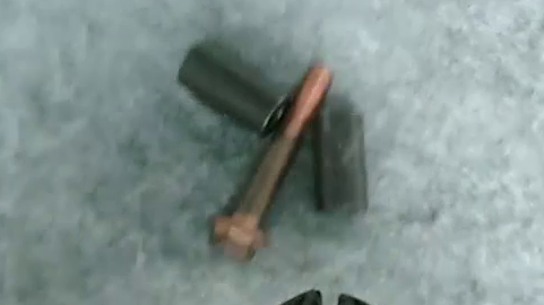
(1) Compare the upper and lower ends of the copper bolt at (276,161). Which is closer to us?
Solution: The lower end.
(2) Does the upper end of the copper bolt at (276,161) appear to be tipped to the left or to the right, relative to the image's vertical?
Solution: Right.
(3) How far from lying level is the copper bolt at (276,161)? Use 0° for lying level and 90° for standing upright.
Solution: 3 deg.
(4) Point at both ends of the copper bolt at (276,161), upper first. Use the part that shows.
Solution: (325,68) and (227,253)
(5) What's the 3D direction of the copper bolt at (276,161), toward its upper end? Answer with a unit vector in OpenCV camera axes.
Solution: x=0.45, y=-0.84, z=0.29
